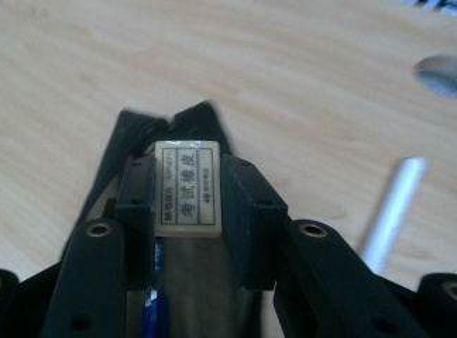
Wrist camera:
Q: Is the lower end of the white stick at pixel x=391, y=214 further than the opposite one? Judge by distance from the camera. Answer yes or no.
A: No.
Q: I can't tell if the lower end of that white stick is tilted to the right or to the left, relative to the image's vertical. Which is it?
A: To the left.
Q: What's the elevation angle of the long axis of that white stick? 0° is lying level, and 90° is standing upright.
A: 0 deg.
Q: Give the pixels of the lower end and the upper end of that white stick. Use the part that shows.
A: x=367, y=269 and x=417, y=157
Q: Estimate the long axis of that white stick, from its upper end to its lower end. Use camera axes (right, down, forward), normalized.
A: (-0.51, 0.73, -0.46)
